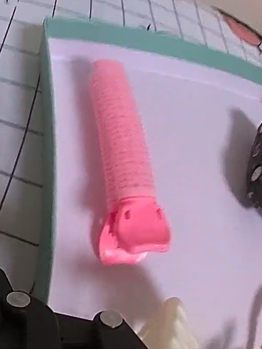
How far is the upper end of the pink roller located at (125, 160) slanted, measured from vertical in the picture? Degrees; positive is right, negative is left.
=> -10
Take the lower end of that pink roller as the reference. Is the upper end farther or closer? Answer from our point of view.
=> farther
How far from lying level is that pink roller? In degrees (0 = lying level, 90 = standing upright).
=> 3°
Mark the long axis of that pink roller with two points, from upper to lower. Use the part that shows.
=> (99, 59) and (135, 263)
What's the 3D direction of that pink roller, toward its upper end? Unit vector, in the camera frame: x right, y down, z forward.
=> x=-0.17, y=-0.90, z=0.41
